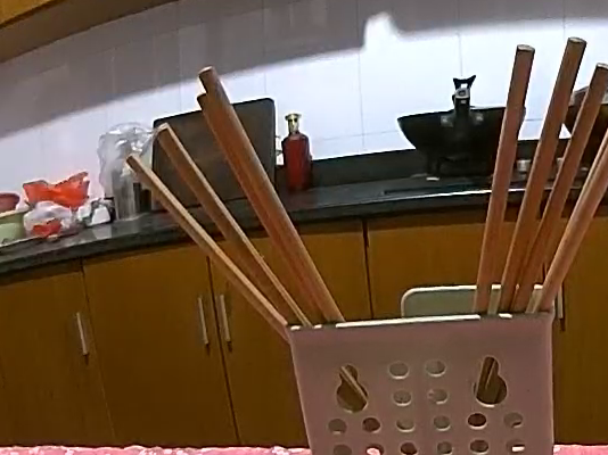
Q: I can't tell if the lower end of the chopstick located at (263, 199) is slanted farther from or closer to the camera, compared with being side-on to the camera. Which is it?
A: farther from the camera
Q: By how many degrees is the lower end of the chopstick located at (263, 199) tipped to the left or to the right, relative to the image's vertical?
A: 28° to the right
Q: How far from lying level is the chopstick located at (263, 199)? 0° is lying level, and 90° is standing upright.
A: 66°
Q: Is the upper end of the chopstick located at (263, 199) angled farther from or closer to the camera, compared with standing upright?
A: closer to the camera
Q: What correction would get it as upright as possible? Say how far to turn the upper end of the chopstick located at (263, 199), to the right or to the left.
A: turn it 22° to the right
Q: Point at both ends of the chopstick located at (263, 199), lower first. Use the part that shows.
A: (333, 325) and (199, 72)
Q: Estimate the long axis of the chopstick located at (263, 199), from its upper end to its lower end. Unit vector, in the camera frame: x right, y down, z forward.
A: (0.46, 0.84, 0.27)
